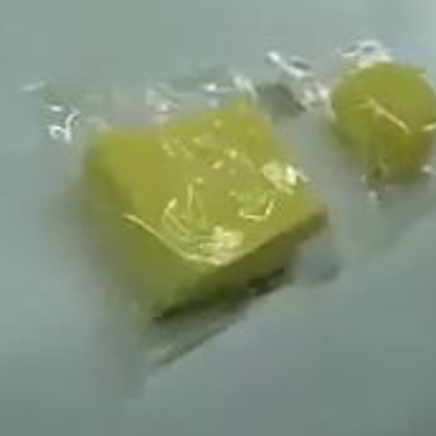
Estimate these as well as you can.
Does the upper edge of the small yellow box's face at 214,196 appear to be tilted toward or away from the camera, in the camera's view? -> Away from the camera
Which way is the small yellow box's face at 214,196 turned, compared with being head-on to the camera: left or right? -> Right
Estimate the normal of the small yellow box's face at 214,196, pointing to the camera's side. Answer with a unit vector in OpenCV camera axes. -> (0.40, -0.49, -0.78)
